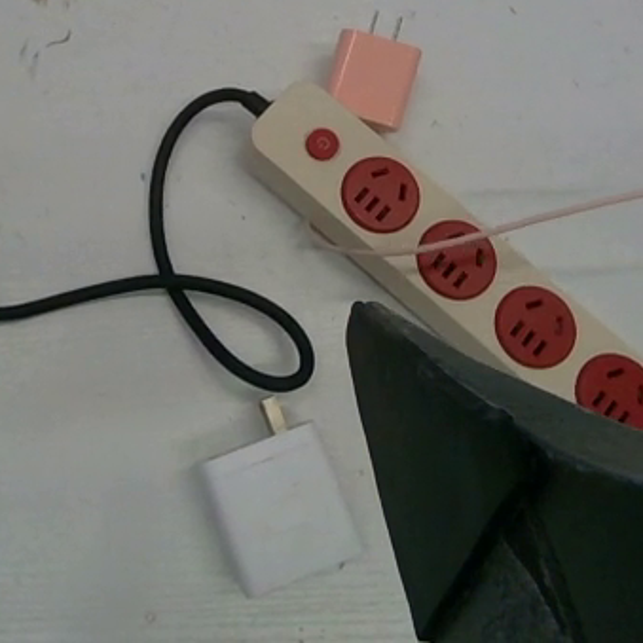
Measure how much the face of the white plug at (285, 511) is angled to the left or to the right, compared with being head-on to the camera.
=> right by 10°
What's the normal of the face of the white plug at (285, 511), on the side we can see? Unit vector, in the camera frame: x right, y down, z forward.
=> (0.22, -0.17, -0.96)
